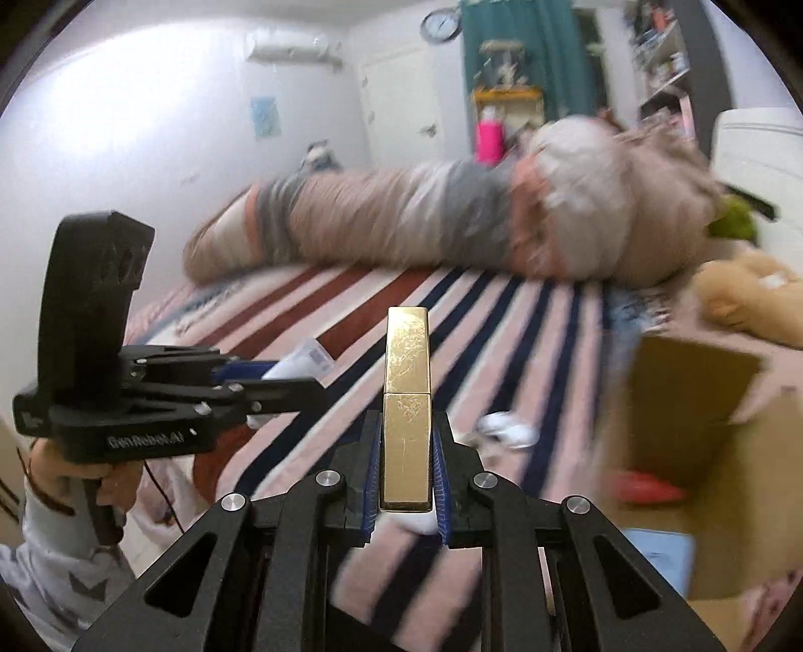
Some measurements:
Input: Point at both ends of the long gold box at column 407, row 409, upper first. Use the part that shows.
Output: column 411, row 306 and column 403, row 512
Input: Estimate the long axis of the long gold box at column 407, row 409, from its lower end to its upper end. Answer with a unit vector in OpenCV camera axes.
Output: x=0.05, y=-0.80, z=0.60
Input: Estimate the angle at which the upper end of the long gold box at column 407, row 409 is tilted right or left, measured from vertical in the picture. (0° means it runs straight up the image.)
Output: 2 degrees right
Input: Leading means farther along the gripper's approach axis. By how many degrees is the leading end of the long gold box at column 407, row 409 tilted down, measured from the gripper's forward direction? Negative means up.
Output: -41
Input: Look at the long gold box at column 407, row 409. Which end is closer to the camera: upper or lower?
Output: the lower end
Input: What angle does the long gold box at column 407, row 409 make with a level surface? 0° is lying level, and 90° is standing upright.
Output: 19 degrees
